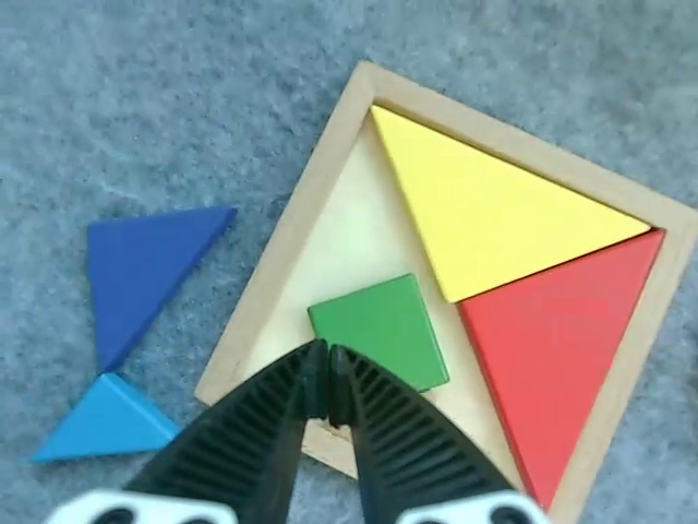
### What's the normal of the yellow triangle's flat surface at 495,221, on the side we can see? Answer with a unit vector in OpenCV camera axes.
x=-0.01, y=-0.13, z=-0.99

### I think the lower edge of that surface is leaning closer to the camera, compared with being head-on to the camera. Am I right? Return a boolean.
true

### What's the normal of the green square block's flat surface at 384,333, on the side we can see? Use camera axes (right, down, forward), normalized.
x=-0.06, y=-0.09, z=-0.99

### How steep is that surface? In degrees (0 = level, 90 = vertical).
2 degrees

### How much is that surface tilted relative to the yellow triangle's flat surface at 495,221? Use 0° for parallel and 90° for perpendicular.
4 degrees

